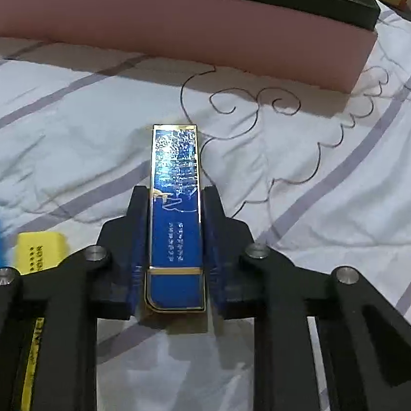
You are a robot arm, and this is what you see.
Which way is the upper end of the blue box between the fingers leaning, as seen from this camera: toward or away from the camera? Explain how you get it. Ends: upper [175, 125]; lower [175, 312]
Axis, lower to upper (right, down, forward): (-0.05, -0.93, 0.37)
Result: away
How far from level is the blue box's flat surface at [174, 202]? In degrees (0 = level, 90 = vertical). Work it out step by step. Normal (right, down, forward): (0.08, -0.39, -0.92)
Up: (0.07, -0.38, -0.92)
Result: 0°
